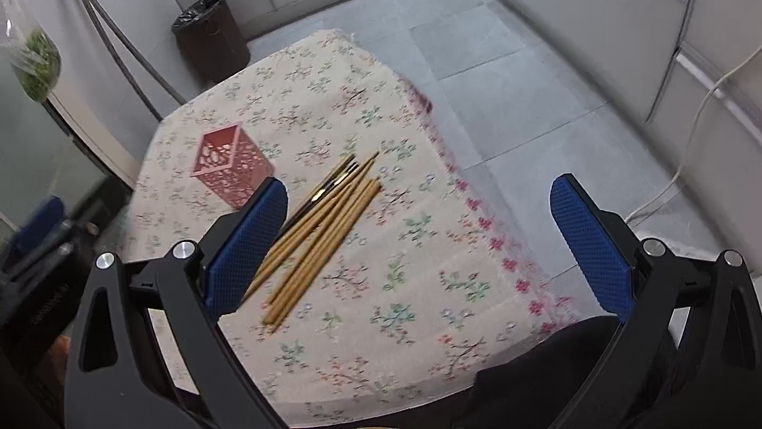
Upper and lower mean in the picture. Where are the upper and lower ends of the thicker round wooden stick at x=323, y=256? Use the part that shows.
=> x=376, y=180 and x=270, y=330
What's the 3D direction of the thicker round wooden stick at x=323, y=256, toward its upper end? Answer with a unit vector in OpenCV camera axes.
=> x=0.54, y=-0.82, z=0.18
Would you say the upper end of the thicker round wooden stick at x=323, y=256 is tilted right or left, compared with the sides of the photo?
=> right
